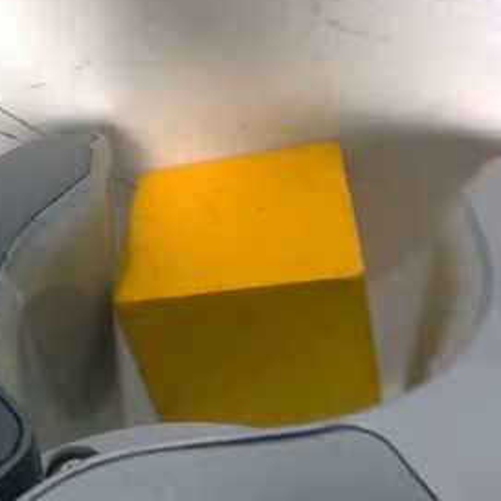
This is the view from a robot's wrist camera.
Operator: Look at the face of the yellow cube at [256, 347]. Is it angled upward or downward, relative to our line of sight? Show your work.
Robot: Normal (right, down, forward): [0.02, 0.57, -0.82]
Result: Downward
